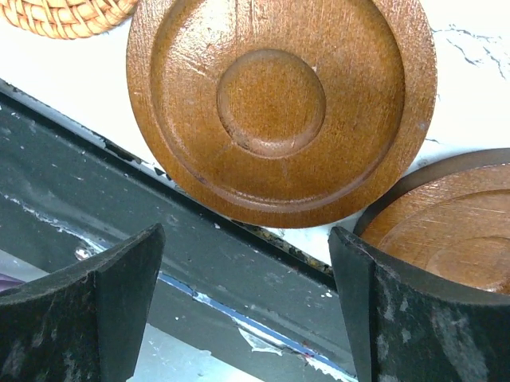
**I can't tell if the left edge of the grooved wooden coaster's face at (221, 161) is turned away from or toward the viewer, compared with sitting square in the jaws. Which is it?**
Away from the viewer.

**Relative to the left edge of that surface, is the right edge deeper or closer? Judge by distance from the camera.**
Closer.

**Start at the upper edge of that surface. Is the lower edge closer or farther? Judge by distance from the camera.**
Farther.

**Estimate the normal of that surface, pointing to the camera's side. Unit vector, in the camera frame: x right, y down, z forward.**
x=-0.23, y=0.51, z=-0.83

